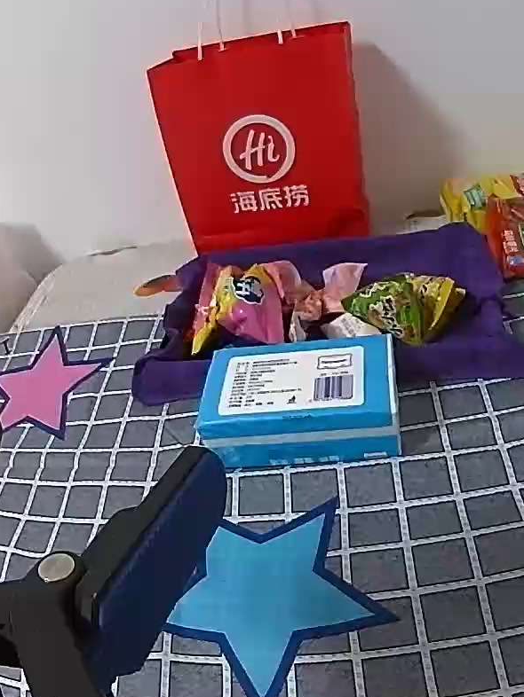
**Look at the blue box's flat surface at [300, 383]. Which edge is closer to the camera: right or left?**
Right.

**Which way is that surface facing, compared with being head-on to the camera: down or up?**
Up.

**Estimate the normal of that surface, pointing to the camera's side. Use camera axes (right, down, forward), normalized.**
[-0.25, -0.72, -0.65]

